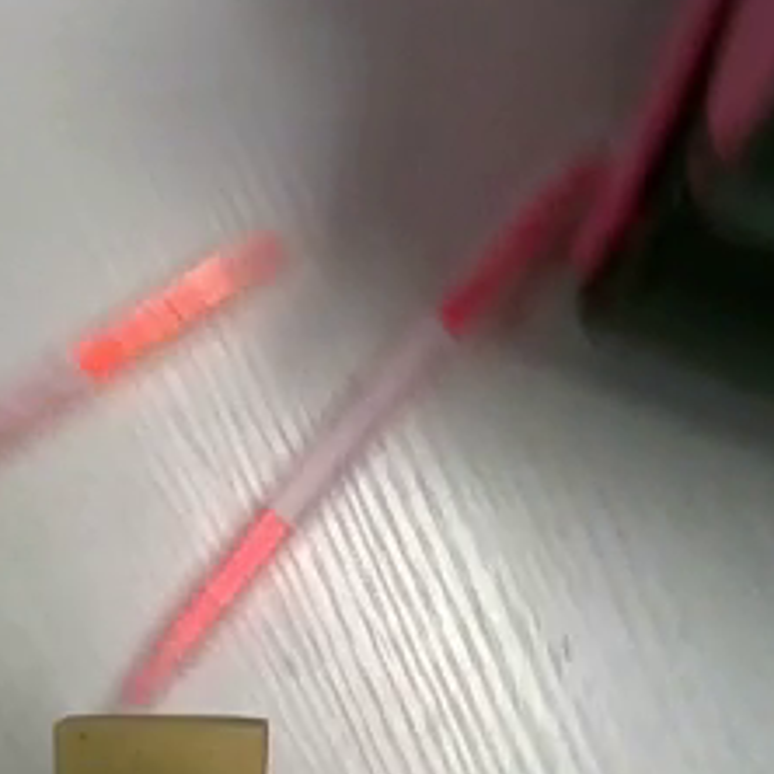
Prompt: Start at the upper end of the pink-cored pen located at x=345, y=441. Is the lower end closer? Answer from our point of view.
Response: yes

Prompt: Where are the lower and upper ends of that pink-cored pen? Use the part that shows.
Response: x=120, y=703 and x=591, y=156

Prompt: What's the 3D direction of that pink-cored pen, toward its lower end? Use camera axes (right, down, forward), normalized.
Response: x=-0.63, y=0.72, z=-0.28

